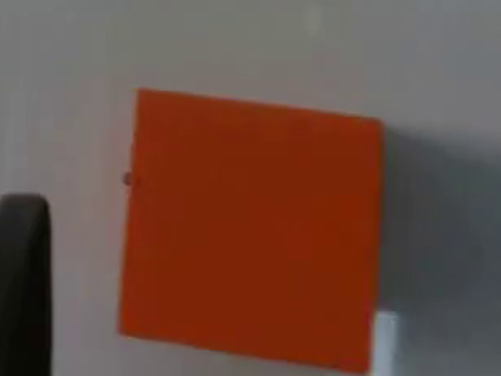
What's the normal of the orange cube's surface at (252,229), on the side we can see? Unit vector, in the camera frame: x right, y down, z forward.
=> (0.02, 0.00, -1.00)
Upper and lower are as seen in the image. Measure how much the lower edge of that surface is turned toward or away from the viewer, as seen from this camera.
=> Away from the viewer by 2 degrees.
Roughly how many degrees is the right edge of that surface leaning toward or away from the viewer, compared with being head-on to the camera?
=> Away from the viewer by 1 degree.
